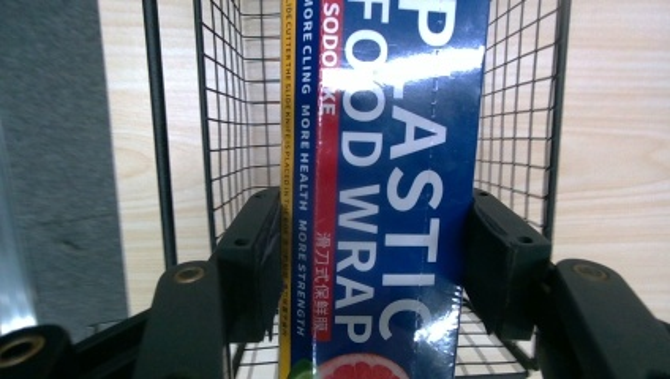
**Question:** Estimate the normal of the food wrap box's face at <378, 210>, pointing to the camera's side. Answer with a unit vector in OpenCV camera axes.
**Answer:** (0.00, 0.10, -0.99)

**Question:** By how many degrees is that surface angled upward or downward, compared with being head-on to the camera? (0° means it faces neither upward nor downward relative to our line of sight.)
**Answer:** 10° downward.

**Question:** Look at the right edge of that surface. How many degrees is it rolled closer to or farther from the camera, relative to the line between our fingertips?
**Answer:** 0°.

